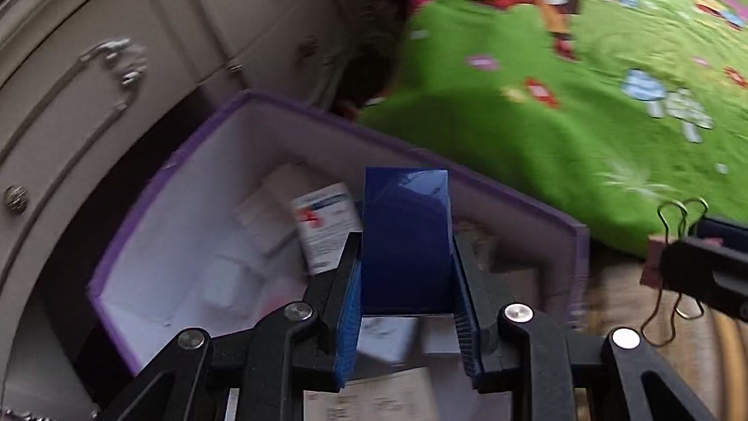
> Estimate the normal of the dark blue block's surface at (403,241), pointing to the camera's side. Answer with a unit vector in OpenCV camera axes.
[-0.02, -0.23, -0.97]
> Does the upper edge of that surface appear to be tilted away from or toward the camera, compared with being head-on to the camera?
away
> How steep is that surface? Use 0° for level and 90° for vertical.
15 deg
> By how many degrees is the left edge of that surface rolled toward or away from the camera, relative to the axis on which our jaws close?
toward by 3 deg
